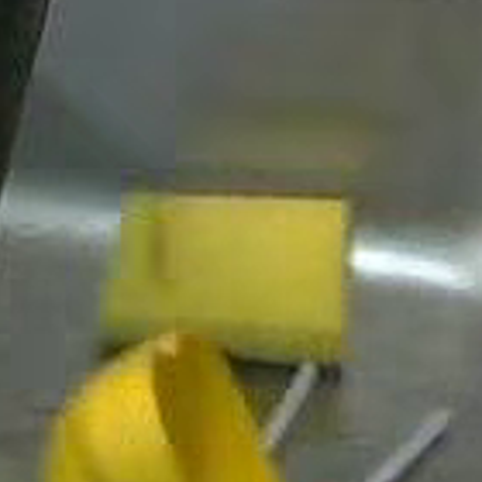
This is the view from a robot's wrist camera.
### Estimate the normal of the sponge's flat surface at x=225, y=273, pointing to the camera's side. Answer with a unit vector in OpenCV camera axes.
x=-0.05, y=-0.65, z=-0.76

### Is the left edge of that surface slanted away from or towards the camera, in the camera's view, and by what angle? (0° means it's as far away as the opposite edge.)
away by 4°

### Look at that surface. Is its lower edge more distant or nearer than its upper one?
nearer

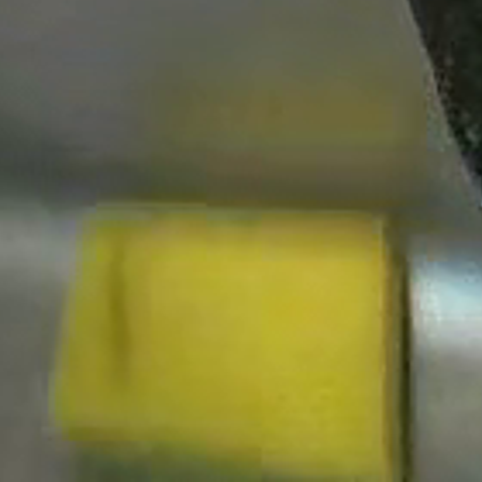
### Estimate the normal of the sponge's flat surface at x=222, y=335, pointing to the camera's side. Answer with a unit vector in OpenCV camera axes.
x=-0.24, y=-0.44, z=-0.87

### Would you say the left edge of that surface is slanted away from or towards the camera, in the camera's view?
away

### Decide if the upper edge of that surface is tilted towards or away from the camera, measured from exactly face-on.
away

